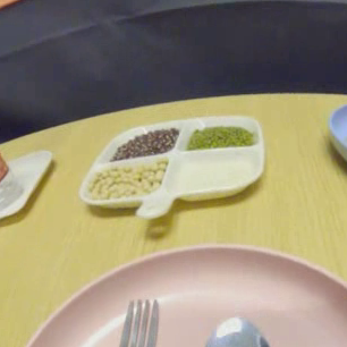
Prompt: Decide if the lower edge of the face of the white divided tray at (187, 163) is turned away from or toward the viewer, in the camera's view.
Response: Toward.

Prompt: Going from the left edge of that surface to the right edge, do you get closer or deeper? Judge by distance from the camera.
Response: Closer.

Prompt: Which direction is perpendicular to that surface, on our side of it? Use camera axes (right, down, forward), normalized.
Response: x=-0.18, y=-0.82, z=-0.54

